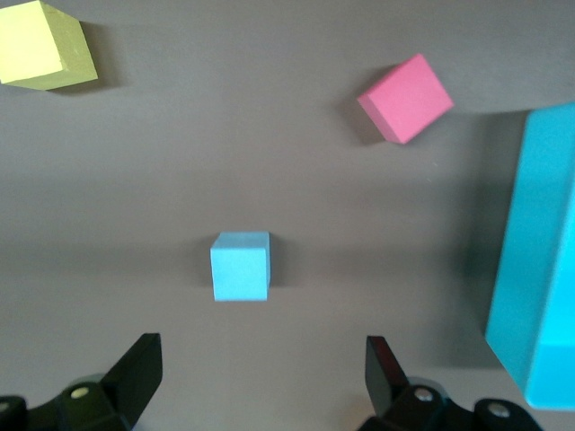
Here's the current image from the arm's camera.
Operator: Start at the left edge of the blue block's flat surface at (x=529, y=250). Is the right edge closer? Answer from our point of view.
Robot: yes
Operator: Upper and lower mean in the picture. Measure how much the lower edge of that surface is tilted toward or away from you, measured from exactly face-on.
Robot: toward me by 3 deg
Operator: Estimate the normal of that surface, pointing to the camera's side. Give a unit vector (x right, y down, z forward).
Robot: (-1.00, -0.05, 0.08)
